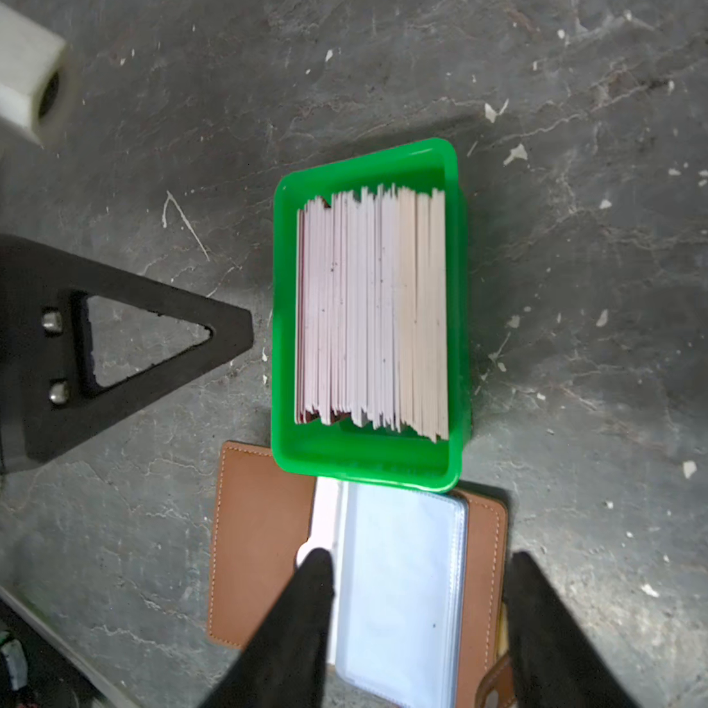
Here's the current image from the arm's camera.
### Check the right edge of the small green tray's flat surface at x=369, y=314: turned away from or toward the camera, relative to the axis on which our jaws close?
Toward.

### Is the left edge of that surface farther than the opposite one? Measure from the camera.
Yes.

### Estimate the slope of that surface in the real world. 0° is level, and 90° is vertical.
1°.

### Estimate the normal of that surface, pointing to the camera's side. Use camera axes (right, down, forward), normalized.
(-0.57, -0.01, -0.82)

